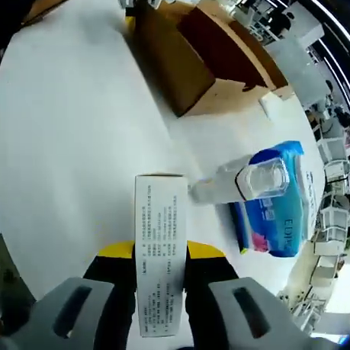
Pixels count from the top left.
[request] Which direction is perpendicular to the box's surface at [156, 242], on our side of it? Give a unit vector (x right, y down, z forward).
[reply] x=0.17, y=-0.16, z=-0.97
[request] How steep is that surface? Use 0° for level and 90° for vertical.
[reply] 15 degrees
